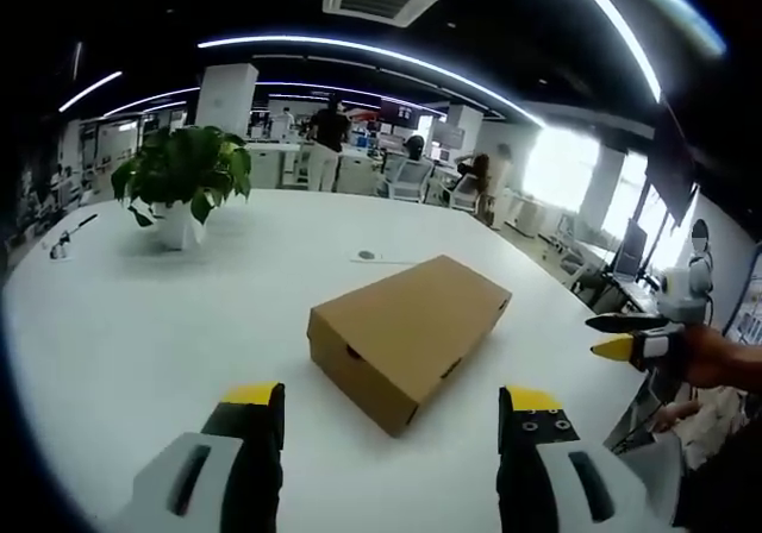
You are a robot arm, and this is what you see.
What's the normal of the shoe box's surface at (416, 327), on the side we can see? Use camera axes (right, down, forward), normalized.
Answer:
(0.19, -0.86, -0.48)
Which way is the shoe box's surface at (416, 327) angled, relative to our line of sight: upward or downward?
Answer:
Upward
